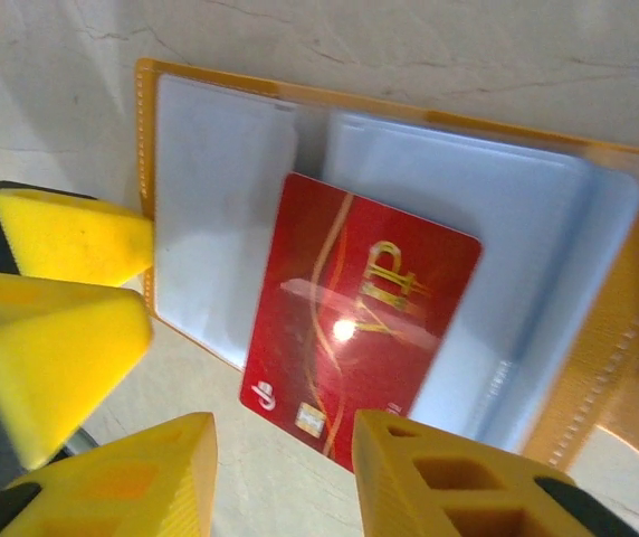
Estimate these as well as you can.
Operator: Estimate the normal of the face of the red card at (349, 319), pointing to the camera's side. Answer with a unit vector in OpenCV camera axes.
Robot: x=-0.45, y=0.27, z=-0.85
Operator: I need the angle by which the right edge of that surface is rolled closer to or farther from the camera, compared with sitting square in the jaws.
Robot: Closer to the camera by 32°
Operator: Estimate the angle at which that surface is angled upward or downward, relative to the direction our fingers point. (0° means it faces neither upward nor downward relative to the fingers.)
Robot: Upward by 8°
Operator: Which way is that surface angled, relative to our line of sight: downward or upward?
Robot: Downward
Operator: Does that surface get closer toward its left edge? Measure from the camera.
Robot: No
